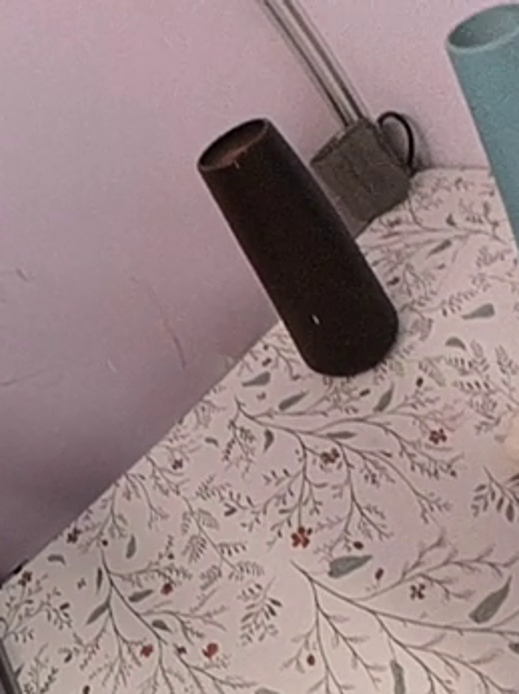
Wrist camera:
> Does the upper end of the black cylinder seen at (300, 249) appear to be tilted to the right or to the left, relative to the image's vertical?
Left.
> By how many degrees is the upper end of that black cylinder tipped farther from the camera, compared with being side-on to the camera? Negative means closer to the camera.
-24
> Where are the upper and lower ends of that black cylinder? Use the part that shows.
(223, 135) and (369, 368)
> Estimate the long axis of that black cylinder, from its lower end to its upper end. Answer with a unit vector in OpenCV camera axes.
(-0.49, -0.73, -0.47)
